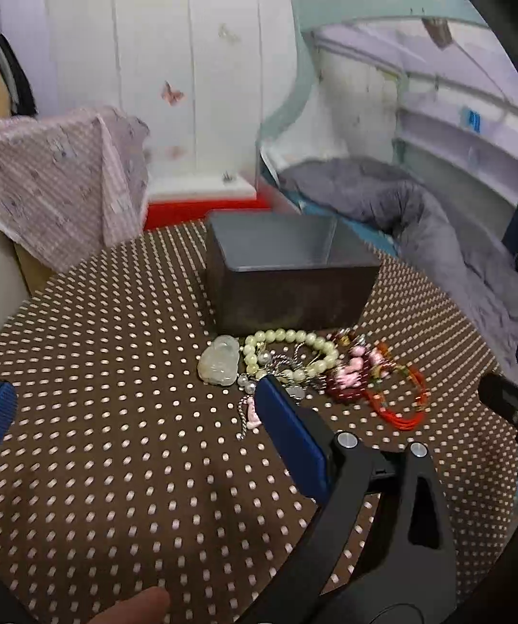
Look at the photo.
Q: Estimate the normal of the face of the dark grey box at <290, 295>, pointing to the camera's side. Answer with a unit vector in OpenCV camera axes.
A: x=0.26, y=0.67, z=-0.69
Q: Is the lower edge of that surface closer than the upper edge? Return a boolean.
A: False
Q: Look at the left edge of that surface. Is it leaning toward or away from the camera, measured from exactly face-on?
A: Toward.
